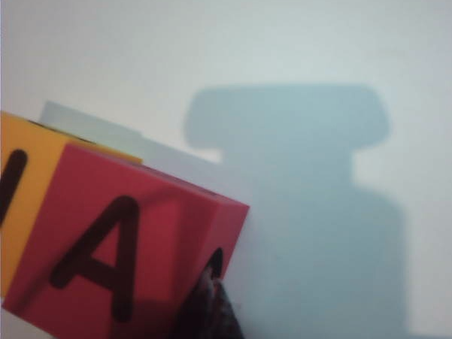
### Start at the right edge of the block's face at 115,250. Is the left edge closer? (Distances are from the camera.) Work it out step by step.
Normal (right, down, forward): [-0.23, -0.13, -0.97]
Result: No

